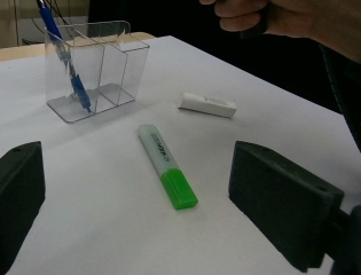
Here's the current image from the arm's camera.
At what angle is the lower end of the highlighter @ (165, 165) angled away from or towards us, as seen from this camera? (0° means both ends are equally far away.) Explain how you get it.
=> Ends: lower (190, 208); upper (141, 125)
Axis, upper to lower (right, down, forward): [0.45, 0.65, -0.61]
Result: 35 degrees towards.
